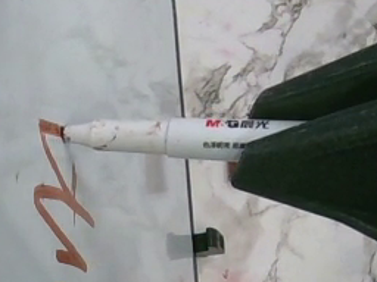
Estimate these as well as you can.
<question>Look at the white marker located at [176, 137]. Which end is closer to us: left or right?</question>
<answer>Right</answer>
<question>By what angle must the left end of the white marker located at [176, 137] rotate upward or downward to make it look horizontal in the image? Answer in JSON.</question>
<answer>{"turn": "up", "degrees": 1}</answer>
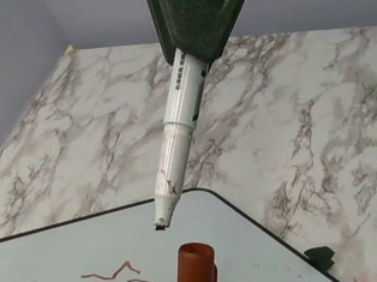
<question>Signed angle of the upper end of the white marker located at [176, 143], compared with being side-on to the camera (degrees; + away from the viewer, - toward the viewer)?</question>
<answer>7</answer>
